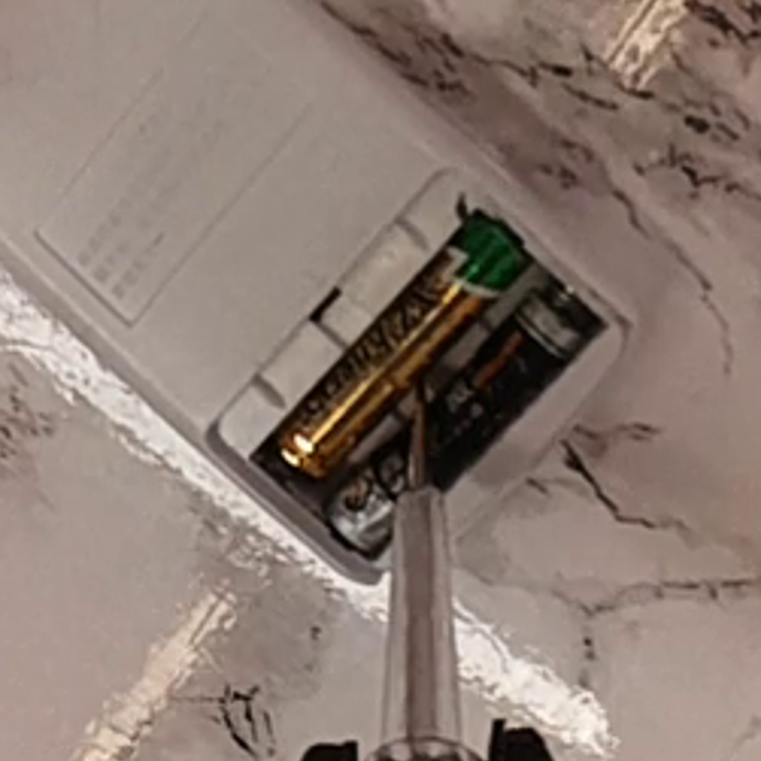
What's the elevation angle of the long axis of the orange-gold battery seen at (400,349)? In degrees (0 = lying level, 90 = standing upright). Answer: 1 degree
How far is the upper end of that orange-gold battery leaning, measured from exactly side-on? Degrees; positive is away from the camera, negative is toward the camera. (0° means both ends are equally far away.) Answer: -14
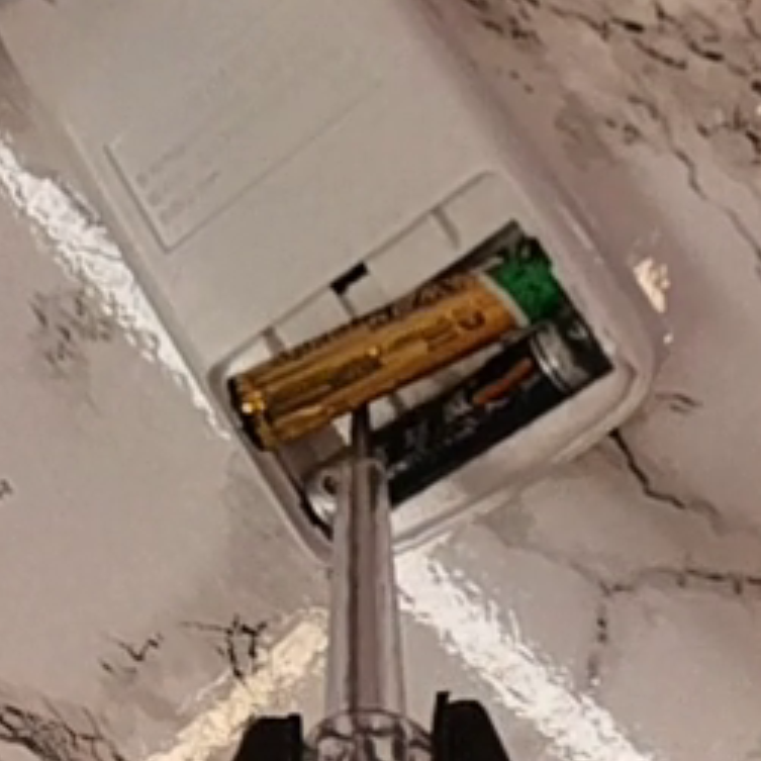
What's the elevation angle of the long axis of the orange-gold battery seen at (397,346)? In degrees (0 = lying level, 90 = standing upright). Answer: 12 degrees
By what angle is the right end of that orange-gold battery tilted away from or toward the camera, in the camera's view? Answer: 7 degrees toward the camera
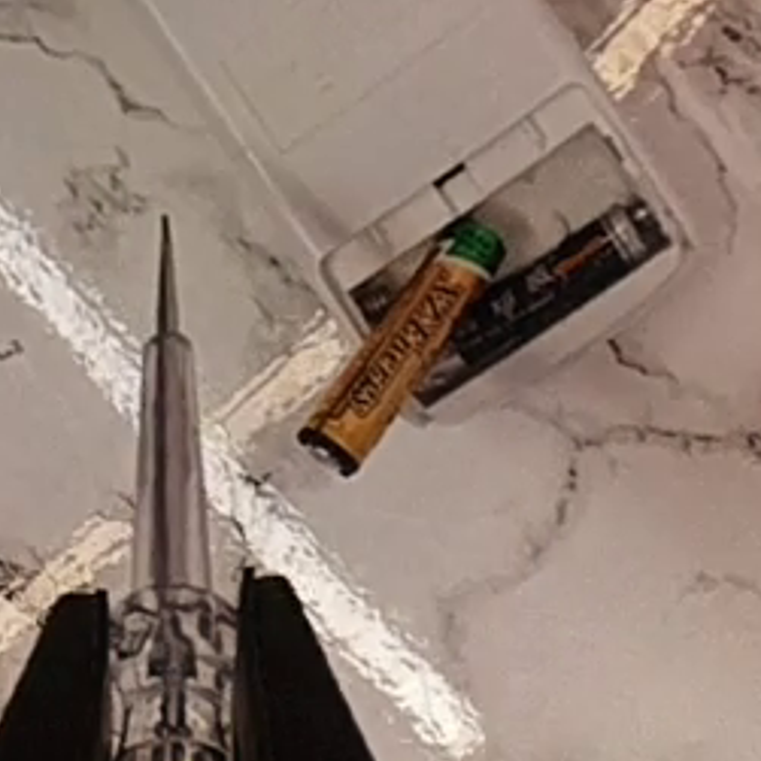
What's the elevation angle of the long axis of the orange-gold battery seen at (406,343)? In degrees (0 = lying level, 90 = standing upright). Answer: 32 degrees
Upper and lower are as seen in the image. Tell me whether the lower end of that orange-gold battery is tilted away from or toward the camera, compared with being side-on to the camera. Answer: Toward the camera
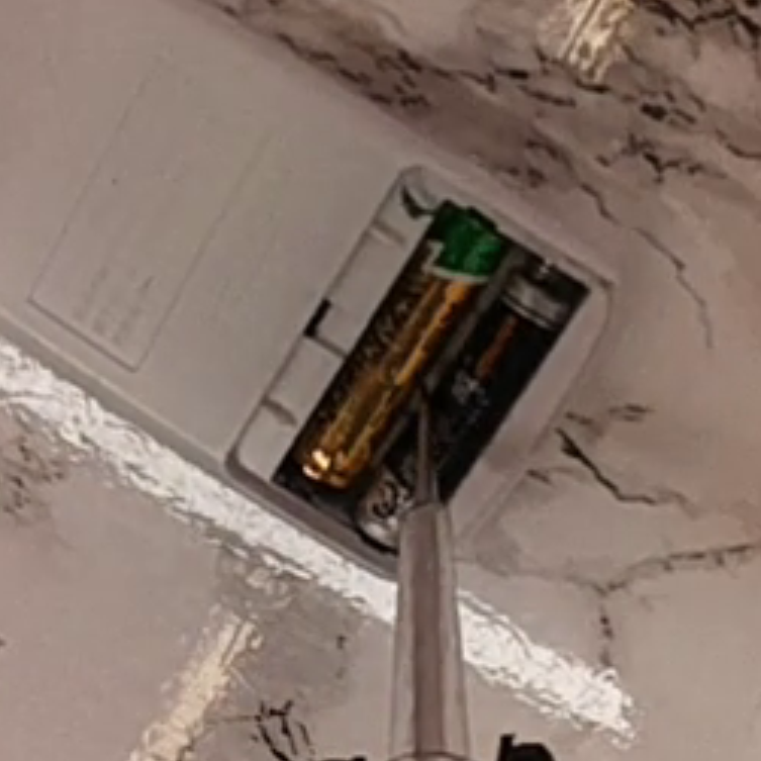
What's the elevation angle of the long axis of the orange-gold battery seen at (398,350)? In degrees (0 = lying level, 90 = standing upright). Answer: 1 degree
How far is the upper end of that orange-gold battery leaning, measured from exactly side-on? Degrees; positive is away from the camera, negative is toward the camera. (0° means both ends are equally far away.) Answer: -13
